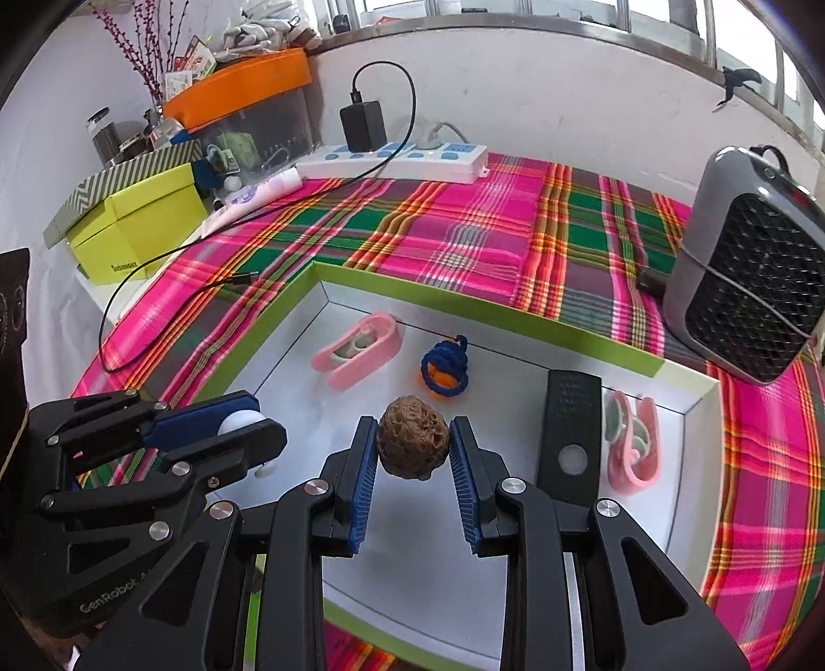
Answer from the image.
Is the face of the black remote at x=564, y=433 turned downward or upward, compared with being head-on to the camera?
up
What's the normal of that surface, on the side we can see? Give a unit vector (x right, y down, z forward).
x=-0.16, y=-0.62, z=-0.77
